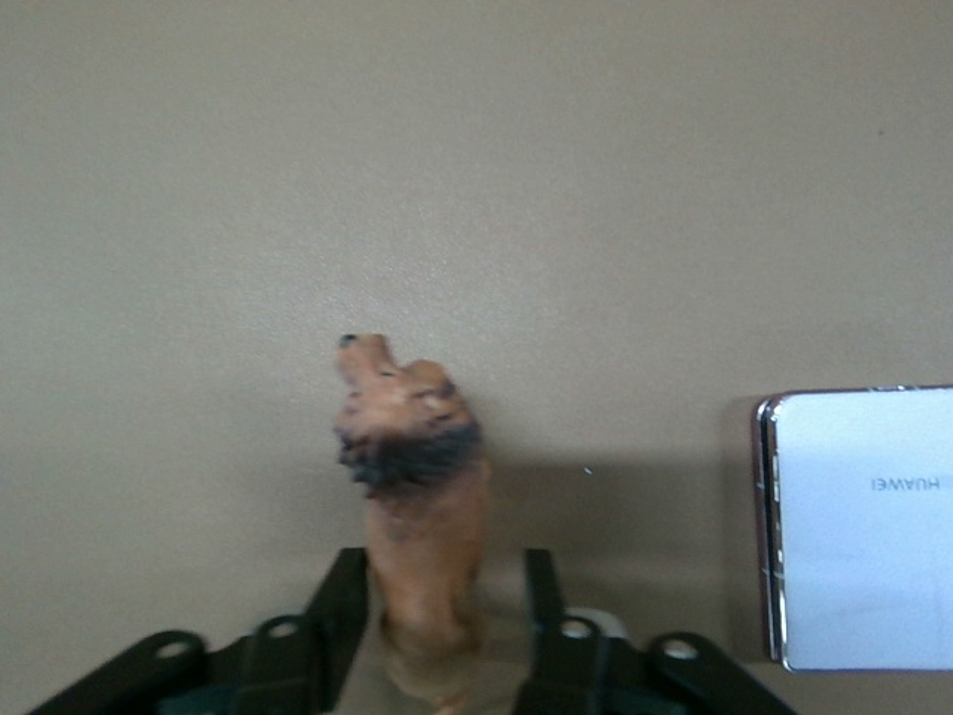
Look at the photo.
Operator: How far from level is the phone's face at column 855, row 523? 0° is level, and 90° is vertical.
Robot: 3°
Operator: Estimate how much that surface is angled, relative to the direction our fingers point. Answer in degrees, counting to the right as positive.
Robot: -4
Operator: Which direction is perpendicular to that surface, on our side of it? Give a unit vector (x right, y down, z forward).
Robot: (-0.08, 0.00, -1.00)
